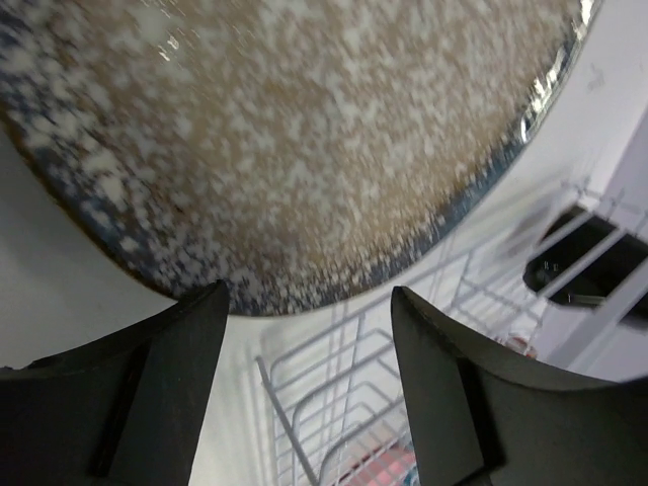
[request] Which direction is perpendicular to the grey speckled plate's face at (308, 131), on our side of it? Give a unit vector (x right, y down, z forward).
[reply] x=0.61, y=0.52, z=-0.60
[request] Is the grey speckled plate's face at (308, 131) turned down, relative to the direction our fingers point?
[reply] No
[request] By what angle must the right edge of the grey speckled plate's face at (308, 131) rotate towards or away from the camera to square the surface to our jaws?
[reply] Turn it towards the camera by 38°
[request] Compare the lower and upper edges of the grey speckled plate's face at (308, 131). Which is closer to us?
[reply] The upper edge
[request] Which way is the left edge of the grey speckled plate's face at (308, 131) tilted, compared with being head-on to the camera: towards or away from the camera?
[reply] Towards the camera
